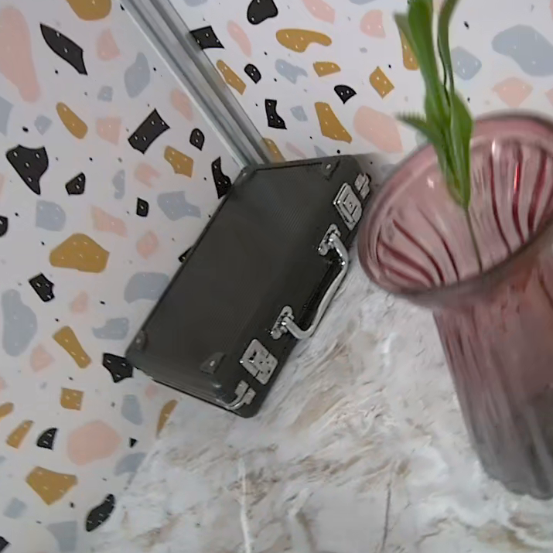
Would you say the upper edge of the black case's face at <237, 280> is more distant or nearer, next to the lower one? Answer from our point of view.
more distant
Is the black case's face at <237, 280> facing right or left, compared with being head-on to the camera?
left
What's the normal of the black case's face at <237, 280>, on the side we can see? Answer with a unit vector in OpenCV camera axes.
x=-0.57, y=-0.63, z=-0.53
